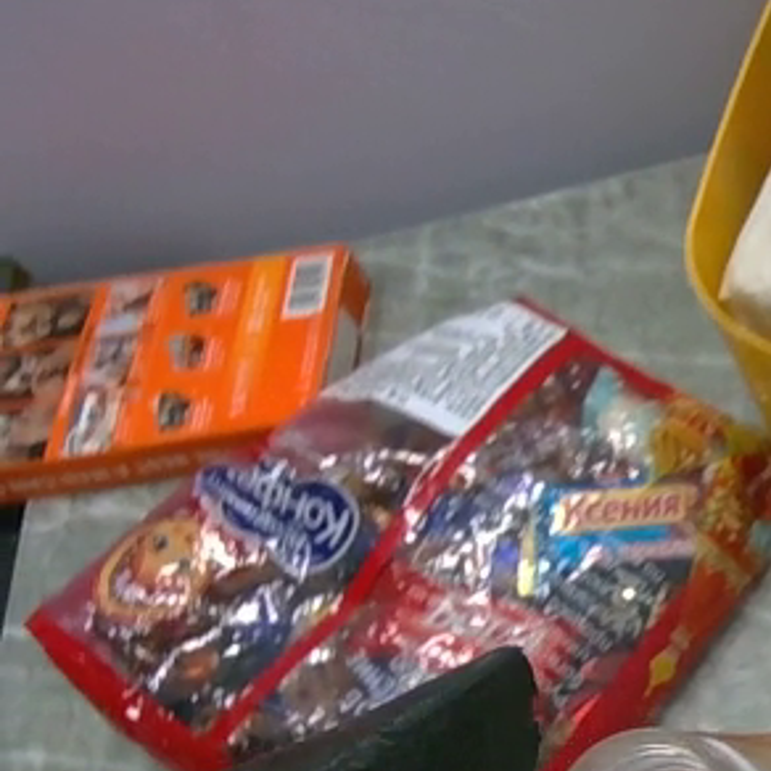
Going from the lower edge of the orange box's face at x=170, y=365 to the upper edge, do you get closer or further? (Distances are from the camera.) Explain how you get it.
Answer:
Normal (right, down, forward): (-0.44, -0.58, -0.69)
Result: Further
